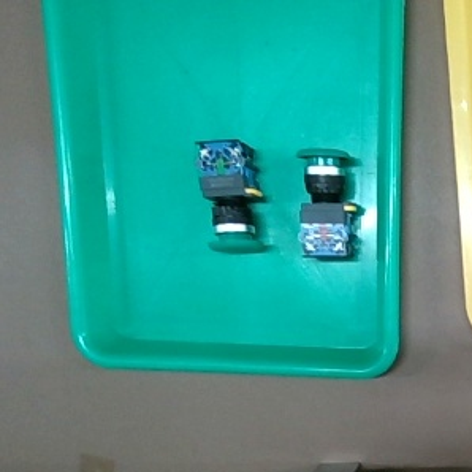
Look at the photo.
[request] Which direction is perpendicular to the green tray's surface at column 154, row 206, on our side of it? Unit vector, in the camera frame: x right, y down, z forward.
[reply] x=-0.39, y=-0.04, z=-0.92
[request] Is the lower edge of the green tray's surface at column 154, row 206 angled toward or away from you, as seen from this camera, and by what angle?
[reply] 4 deg toward.
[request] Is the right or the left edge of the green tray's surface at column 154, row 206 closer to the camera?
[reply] Right.
